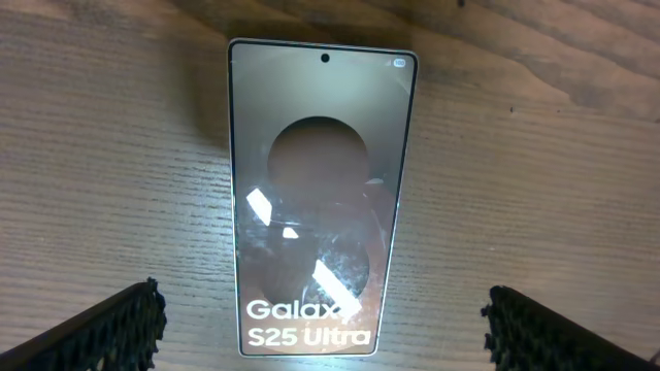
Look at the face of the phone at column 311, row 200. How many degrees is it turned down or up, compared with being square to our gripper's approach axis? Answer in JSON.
{"direction": "up", "degrees": 6}
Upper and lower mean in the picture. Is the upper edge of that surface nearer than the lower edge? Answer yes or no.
yes
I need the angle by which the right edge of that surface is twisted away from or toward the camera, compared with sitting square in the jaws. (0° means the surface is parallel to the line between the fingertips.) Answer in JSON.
{"direction": "away", "degrees": 5}
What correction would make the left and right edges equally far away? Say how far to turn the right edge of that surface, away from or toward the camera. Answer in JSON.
{"turn": "toward", "degrees": 2}
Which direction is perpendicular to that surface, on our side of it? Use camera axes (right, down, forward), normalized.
[0.08, 0.34, -0.94]
